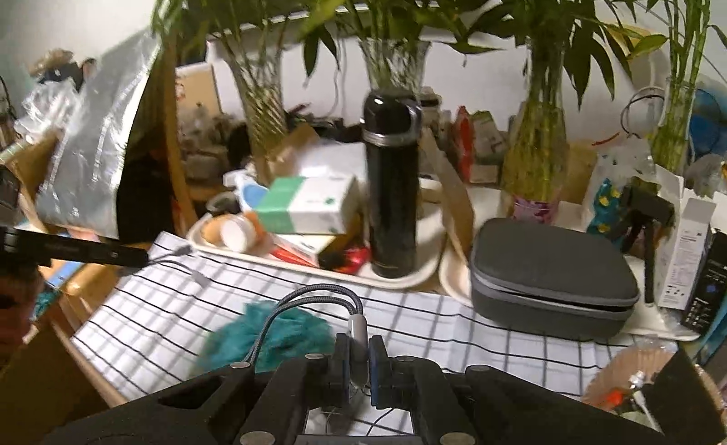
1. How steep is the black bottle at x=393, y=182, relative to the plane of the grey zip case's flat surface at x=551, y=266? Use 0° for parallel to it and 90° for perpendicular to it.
83°
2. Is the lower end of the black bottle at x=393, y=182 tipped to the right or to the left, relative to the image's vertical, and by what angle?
1° right
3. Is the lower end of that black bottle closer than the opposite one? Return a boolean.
False
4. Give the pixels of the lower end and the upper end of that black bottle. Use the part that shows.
x=393, y=278 and x=390, y=88
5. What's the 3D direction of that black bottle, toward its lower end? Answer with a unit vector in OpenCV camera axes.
(0.06, 0.82, 0.57)
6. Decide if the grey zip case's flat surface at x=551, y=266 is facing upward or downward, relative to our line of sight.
Up
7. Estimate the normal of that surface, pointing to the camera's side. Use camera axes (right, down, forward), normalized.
(-0.11, -0.88, -0.47)
